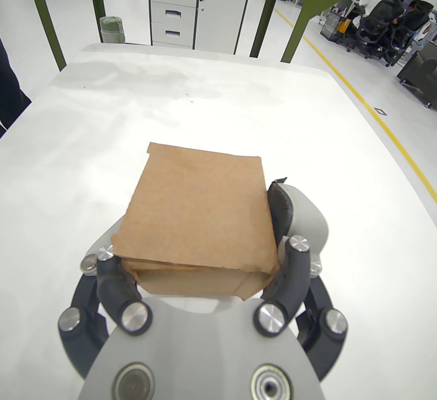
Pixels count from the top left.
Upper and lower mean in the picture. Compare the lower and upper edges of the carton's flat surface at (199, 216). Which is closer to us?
the lower edge
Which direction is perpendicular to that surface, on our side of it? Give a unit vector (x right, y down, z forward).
[0.11, -0.58, -0.81]
